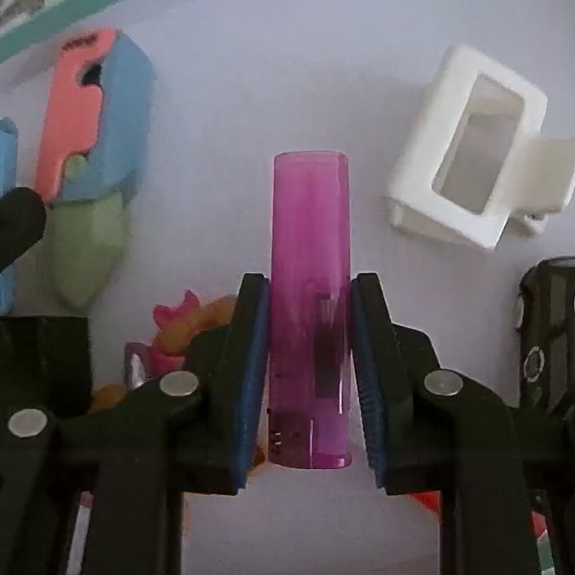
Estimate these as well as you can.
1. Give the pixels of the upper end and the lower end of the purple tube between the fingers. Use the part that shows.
(316, 151) and (304, 468)
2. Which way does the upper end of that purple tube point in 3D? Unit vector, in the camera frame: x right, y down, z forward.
x=0.04, y=-1.00, z=0.07
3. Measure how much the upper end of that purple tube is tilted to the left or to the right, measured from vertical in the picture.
2° right.
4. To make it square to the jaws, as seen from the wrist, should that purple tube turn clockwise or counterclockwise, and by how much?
Turn it 3° CCW.
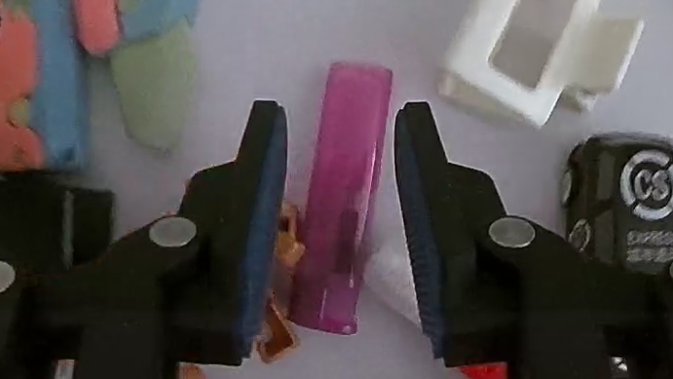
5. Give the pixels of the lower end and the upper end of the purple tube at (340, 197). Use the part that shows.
(316, 330) and (363, 63)
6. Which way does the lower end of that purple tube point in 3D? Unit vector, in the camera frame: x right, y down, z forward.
x=-0.17, y=0.98, z=-0.04
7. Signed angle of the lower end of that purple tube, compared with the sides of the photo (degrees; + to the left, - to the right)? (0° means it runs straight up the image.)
10
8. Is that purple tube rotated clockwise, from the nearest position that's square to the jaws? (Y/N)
Y
